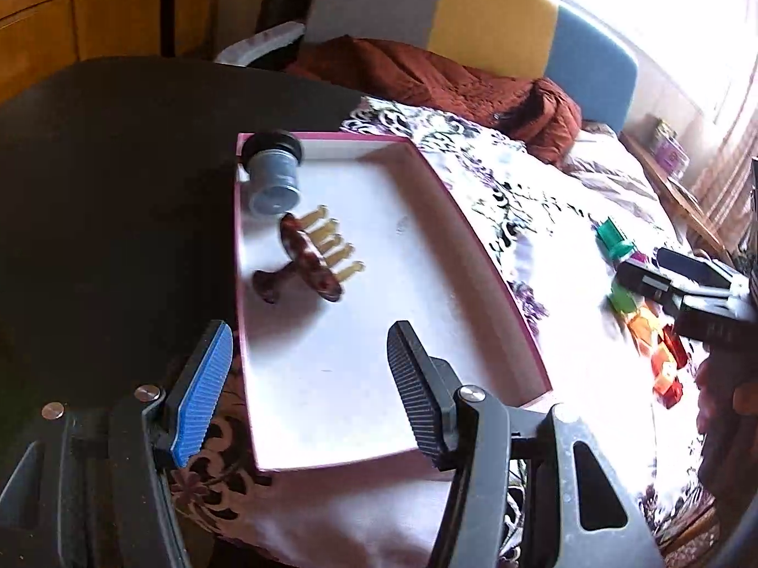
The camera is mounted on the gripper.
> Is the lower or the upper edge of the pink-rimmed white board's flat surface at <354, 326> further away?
upper
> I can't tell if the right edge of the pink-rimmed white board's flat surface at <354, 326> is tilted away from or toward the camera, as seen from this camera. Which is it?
away
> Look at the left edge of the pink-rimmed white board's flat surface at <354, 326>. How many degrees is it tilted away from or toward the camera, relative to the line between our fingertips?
toward by 6°
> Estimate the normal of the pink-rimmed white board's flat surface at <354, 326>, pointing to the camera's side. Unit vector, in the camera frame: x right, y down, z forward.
[0.27, -0.58, -0.77]
